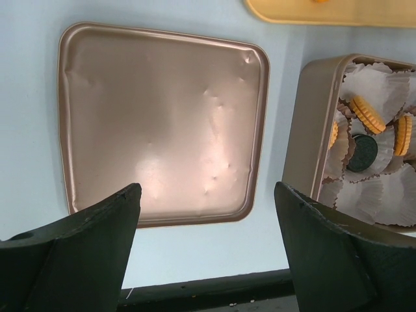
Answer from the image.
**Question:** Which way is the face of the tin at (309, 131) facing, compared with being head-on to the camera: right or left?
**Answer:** Left

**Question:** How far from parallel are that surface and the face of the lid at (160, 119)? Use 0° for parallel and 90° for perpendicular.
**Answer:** 88°

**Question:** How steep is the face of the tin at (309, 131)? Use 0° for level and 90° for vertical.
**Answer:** 89°

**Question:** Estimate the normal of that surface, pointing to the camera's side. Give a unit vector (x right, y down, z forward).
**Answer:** x=-0.95, y=-0.03, z=-0.32

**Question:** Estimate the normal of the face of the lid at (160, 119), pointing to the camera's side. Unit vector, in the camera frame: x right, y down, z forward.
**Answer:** x=0.27, y=0.24, z=-0.93

